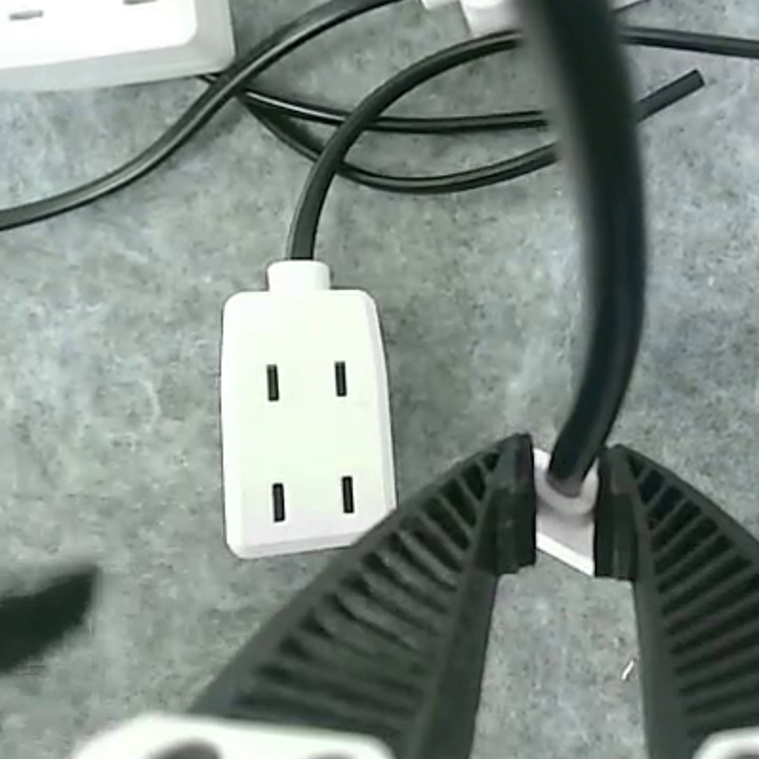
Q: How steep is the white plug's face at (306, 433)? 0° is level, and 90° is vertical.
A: 11 deg
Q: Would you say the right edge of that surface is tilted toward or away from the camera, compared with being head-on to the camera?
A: toward the camera
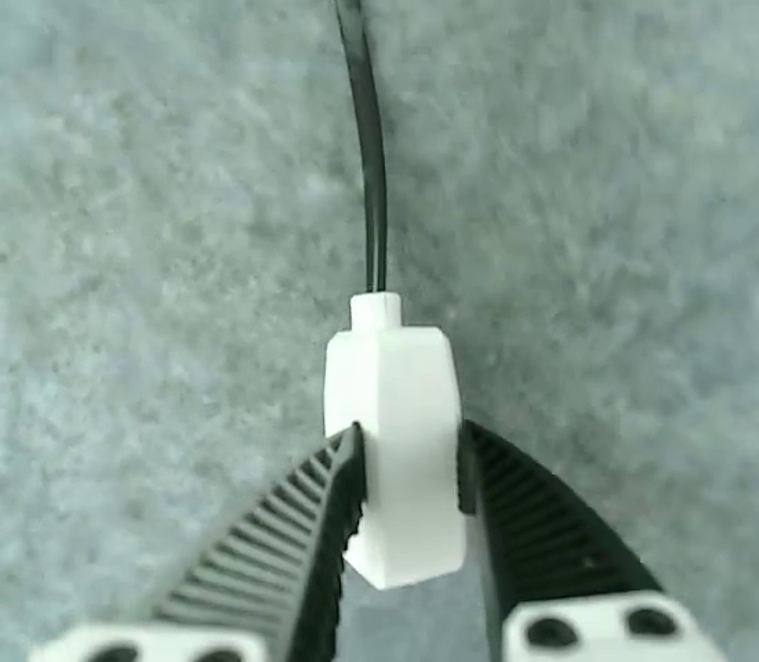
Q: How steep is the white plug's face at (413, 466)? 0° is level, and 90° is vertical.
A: 17 deg
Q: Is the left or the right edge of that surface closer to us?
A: the left edge
